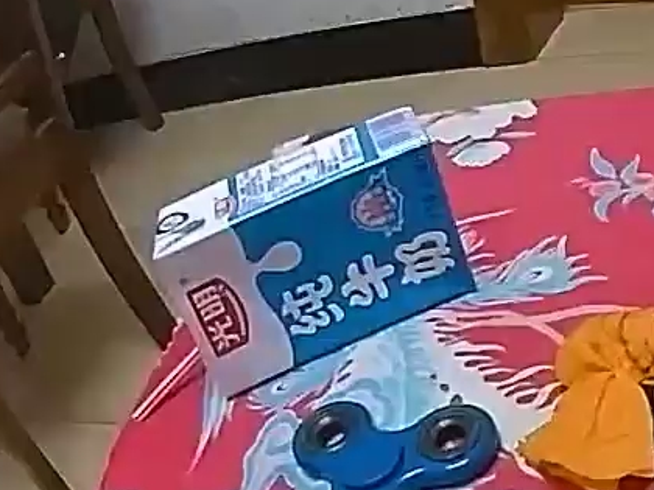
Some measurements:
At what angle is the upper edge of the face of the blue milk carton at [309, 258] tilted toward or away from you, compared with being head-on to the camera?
28° toward

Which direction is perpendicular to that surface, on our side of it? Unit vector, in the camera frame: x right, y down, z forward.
[0.13, 0.45, -0.88]

